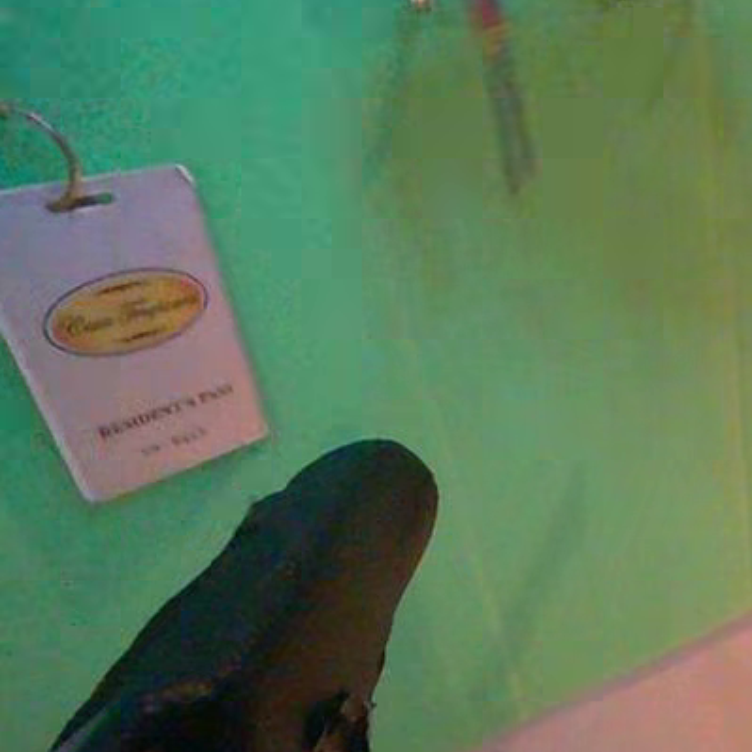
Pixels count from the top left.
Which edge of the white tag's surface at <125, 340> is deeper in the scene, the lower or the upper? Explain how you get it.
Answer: Normal (right, down, forward): x=0.22, y=0.39, z=-0.89
Result: The lower edge.
